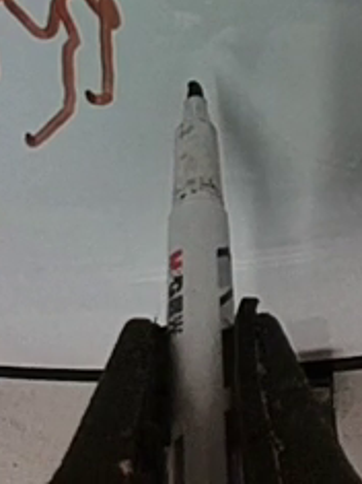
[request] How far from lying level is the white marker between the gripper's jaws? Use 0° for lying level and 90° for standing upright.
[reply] 32°
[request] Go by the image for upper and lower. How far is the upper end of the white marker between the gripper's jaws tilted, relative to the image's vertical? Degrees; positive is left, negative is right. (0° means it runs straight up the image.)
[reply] 0
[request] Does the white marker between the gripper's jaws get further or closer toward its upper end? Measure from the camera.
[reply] further
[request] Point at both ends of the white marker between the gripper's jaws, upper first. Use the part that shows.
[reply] (197, 83) and (200, 483)
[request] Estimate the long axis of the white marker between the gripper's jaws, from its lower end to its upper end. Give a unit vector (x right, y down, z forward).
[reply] x=0.02, y=-0.64, z=0.77
